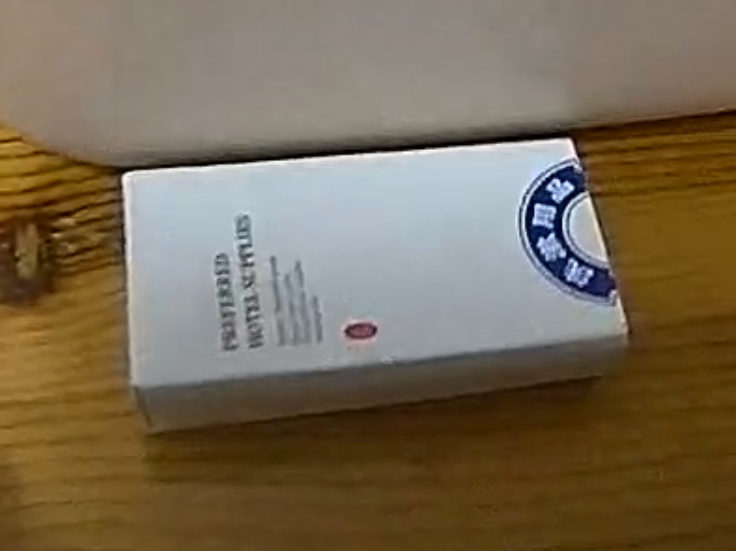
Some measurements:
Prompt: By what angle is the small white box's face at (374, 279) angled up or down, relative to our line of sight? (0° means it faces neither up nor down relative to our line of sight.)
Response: Up by 30°.

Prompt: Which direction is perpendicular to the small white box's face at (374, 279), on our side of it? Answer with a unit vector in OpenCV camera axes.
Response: (0.05, -0.50, -0.87)

